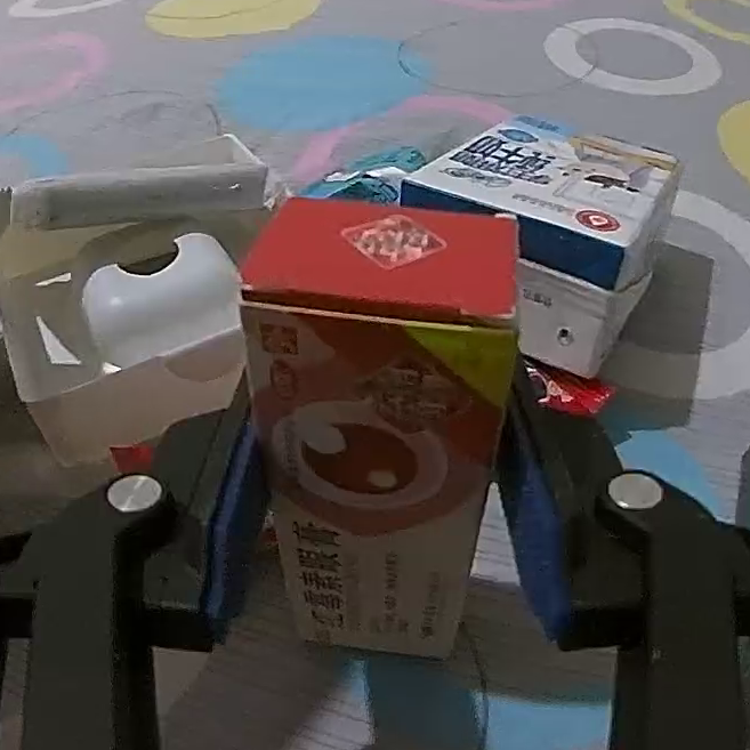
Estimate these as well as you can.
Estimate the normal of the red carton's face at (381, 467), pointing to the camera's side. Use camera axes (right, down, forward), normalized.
x=-0.14, y=0.70, z=-0.70

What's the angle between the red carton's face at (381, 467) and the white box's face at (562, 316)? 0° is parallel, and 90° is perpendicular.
27 degrees

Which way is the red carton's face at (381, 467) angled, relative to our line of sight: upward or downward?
downward

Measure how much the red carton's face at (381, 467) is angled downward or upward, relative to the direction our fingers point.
15 degrees downward

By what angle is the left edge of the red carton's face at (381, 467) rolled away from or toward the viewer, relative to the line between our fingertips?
7 degrees away from the viewer

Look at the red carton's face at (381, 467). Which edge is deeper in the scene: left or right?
the left edge

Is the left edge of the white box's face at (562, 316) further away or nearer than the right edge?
further away

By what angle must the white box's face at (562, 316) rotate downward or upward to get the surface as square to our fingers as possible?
turn it 6 degrees upward

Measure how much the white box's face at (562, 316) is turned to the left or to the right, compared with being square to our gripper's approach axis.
33 degrees to the left

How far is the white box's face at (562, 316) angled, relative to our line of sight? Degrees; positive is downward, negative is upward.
28

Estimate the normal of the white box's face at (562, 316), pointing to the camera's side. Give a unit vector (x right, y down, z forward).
x=-0.55, y=0.49, z=-0.67

